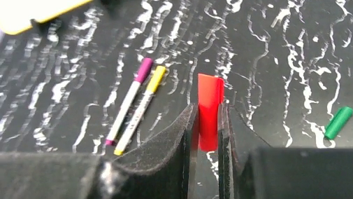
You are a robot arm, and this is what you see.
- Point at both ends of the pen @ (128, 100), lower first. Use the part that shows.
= (106, 144) and (149, 58)
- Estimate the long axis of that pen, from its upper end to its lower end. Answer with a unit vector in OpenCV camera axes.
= [-0.40, 0.90, -0.16]
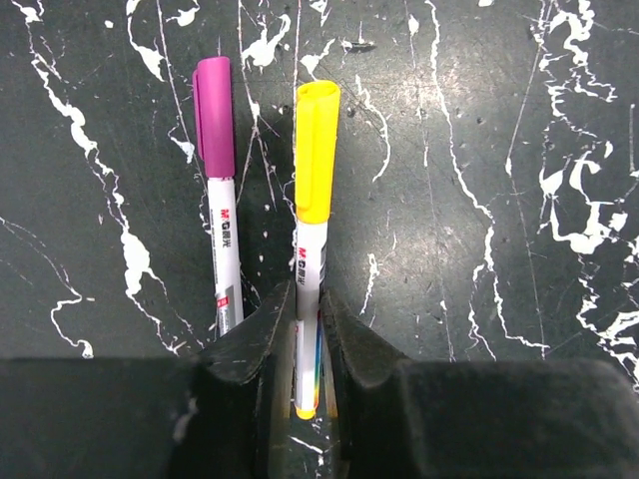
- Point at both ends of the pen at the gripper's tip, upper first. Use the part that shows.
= (317, 80) and (305, 419)
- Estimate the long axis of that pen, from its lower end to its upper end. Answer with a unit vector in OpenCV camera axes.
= [0.04, -0.83, -0.56]
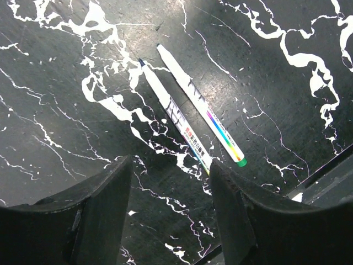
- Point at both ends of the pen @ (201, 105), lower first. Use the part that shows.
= (244, 165) and (157, 44)
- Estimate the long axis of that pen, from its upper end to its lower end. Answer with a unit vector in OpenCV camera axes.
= [0.60, 0.76, 0.25]
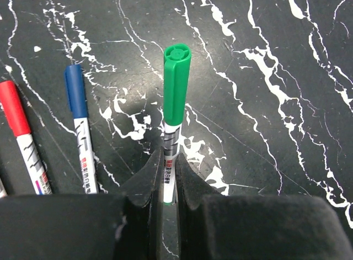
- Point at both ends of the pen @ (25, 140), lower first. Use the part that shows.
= (44, 196) and (5, 81)
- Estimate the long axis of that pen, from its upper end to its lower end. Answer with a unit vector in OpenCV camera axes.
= [0.23, 0.96, 0.15]
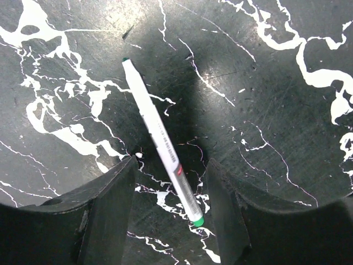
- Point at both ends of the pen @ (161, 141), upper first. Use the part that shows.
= (124, 57) and (199, 226)
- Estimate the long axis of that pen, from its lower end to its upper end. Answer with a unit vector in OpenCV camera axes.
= [-0.35, -0.87, -0.35]
